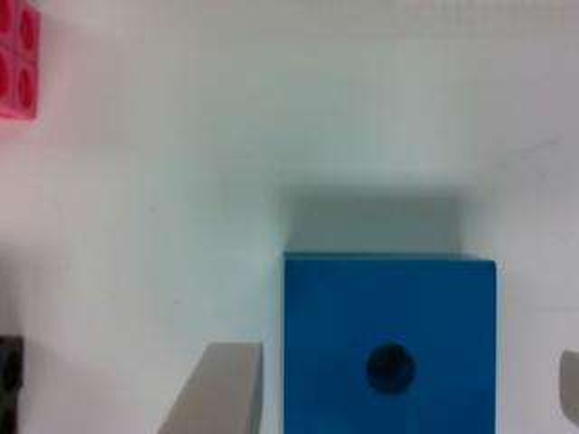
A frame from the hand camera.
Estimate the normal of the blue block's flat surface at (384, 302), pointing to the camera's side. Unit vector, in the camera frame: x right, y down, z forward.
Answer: x=0.03, y=-0.02, z=-1.00
